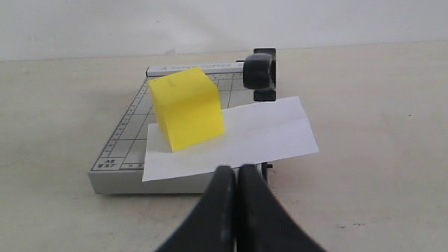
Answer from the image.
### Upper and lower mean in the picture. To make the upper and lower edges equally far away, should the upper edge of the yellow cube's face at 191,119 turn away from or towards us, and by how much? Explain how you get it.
Normal (right, down, forward): (0.38, 0.52, -0.77)
Result: Turn it 32 degrees away from us

